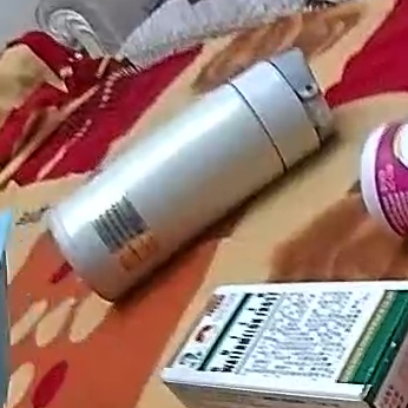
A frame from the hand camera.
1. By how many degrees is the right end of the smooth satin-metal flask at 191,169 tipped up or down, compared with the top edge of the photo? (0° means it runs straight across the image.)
37 degrees up
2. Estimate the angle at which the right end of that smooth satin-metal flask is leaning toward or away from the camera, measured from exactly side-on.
0 degrees
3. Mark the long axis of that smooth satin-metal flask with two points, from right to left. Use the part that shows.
319,79 and 71,268
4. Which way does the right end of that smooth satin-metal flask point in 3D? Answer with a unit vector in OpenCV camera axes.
x=0.80, y=-0.60, z=-0.01
